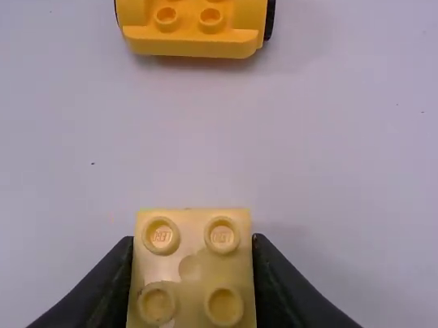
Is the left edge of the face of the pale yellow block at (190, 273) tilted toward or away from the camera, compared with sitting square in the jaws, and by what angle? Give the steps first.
Normal (right, down, forward): x=0.04, y=-0.28, z=-0.96
Line between the fingertips: x=1.00, y=-0.01, z=0.07
Result: 1 deg away
